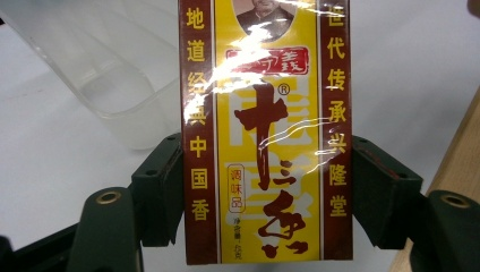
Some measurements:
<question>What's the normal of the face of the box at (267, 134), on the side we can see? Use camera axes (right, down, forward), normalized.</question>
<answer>x=0.01, y=0.04, z=-1.00</answer>
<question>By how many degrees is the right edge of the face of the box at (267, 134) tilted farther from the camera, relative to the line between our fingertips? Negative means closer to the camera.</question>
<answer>0</answer>
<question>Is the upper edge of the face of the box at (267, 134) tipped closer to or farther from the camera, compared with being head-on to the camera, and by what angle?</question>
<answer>closer by 2 deg</answer>
